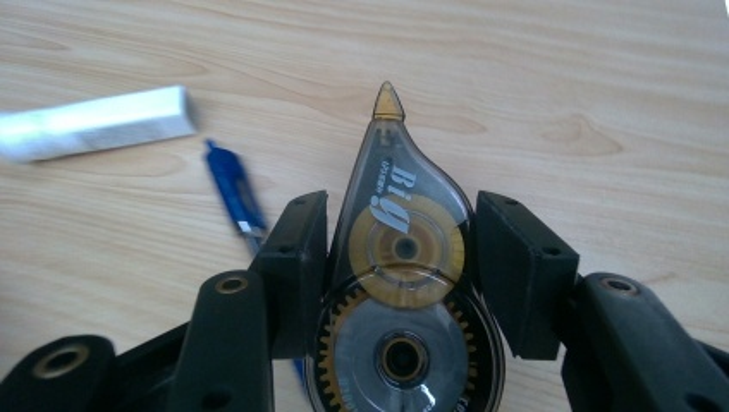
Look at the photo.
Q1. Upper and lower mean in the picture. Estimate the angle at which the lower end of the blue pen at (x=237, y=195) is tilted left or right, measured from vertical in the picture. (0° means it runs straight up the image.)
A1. 24 degrees right

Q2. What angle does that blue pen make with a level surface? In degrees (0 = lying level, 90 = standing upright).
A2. 1 degree

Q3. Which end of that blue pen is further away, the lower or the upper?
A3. Upper

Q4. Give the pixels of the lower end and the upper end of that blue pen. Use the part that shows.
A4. (x=261, y=250) and (x=212, y=138)

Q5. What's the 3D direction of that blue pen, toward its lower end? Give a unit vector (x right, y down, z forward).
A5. x=0.48, y=0.79, z=-0.38

